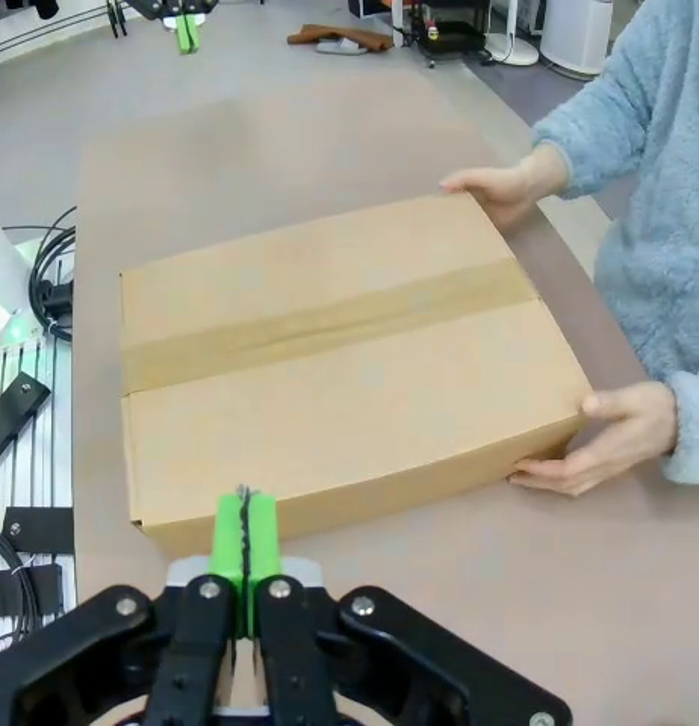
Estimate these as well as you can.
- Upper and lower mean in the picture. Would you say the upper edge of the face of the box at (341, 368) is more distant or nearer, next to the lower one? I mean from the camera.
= More distant.
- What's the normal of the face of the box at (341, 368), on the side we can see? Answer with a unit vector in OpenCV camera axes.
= [0.02, -0.55, -0.83]
